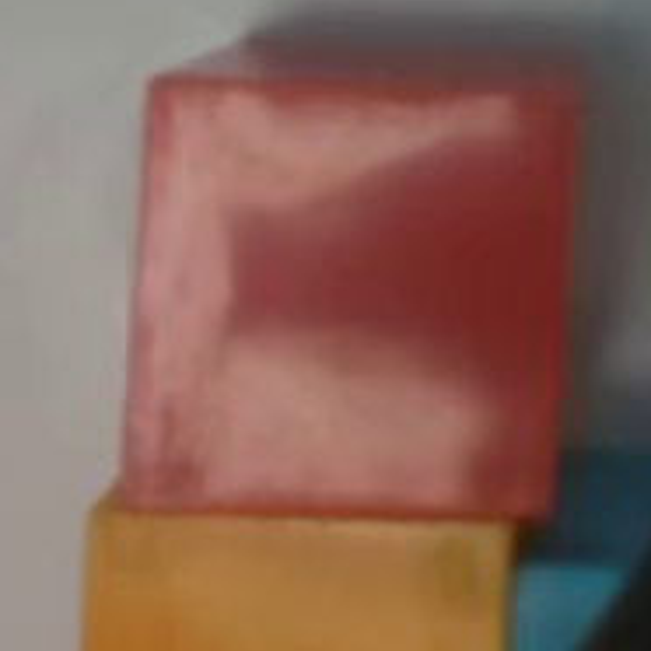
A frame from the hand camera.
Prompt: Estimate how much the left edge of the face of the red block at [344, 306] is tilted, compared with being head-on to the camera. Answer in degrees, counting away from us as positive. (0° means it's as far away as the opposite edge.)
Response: 7

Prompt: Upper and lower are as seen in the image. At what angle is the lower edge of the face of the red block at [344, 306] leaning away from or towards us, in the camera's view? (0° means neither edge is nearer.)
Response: Away from us by 11°.

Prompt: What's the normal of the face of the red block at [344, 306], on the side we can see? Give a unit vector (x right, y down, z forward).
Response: [-0.13, 0.20, -0.97]

